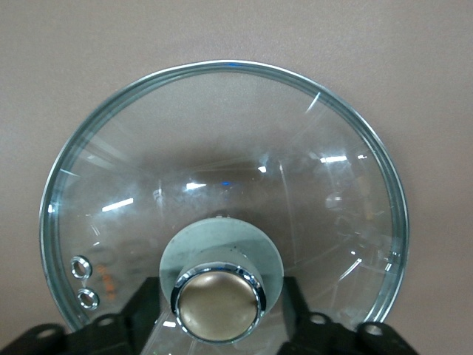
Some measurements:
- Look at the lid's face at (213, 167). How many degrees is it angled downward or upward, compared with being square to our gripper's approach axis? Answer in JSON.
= {"direction": "down", "degrees": 5}
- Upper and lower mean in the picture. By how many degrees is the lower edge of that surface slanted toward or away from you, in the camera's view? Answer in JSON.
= {"direction": "away", "degrees": 8}
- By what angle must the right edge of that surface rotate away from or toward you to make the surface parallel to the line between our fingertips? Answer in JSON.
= {"turn": "toward", "degrees": 2}
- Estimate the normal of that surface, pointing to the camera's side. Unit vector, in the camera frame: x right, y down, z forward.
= [0.02, 0.17, -0.99]
